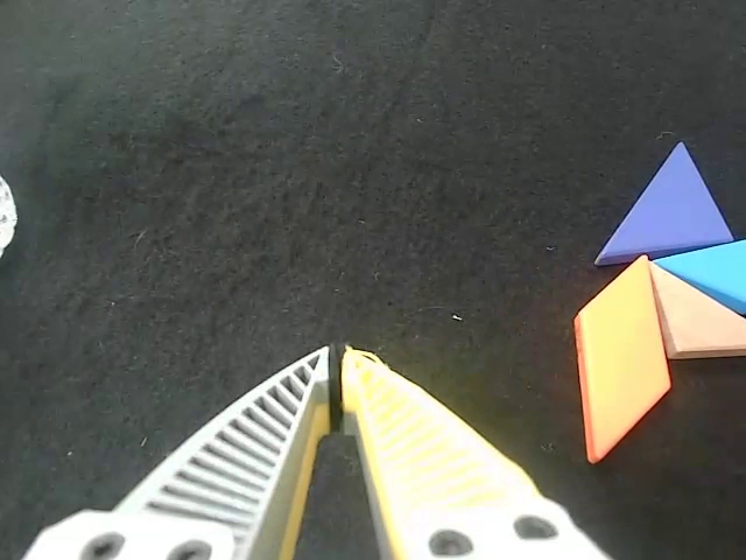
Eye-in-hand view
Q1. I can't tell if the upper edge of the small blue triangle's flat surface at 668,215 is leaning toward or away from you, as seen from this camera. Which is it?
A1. Away from me.

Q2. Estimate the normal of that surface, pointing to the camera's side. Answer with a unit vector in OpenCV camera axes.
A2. [-0.15, -0.47, -0.87]

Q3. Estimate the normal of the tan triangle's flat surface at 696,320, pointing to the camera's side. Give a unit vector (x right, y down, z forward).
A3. [-0.04, -0.46, -0.89]

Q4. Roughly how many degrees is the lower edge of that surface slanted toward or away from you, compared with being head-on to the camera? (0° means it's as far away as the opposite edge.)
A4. 26° toward me.

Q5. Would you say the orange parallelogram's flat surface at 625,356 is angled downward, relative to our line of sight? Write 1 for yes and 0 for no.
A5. 0

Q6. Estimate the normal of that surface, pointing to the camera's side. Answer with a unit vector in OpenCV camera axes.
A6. [-0.06, -0.47, -0.88]

